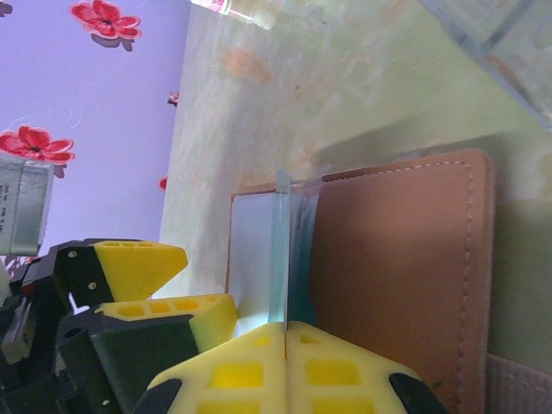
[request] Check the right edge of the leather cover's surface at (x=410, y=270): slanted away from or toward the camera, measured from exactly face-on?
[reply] Toward
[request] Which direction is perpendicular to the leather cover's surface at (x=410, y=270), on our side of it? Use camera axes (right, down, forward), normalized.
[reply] (-0.88, -0.12, -0.47)
